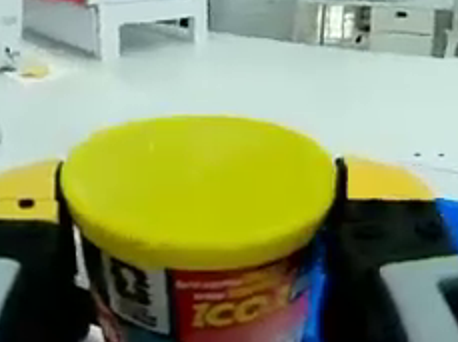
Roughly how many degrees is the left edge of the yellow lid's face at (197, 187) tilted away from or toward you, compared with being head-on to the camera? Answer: 1° toward me.
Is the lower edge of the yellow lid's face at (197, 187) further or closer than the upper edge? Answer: Closer.
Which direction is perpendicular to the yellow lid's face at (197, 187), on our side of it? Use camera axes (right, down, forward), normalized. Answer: (0.04, -0.82, -0.57)
